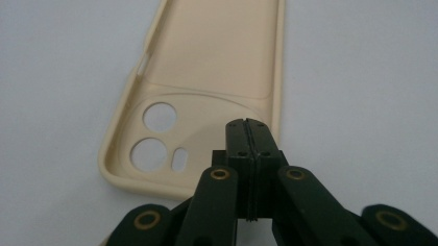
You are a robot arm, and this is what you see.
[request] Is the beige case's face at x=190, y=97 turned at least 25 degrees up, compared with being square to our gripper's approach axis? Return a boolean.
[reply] true
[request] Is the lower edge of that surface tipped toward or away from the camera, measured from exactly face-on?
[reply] toward
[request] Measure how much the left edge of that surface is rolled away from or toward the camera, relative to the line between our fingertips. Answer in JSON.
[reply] {"direction": "toward", "degrees": 1}
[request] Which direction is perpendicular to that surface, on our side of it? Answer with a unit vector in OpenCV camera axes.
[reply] (0.01, -0.43, -0.90)
